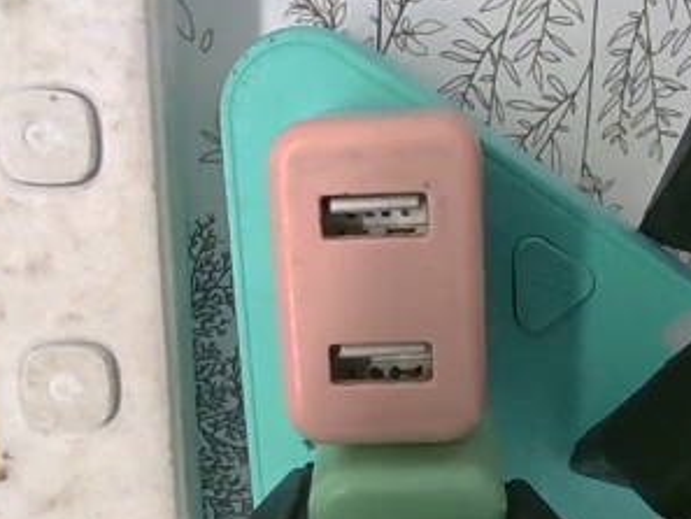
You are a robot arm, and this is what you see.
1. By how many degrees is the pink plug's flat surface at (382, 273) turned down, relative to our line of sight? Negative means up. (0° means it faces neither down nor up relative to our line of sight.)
7
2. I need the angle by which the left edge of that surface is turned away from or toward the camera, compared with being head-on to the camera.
away by 6 deg
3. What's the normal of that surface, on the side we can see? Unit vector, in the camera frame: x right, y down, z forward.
[-0.14, 0.11, -0.98]
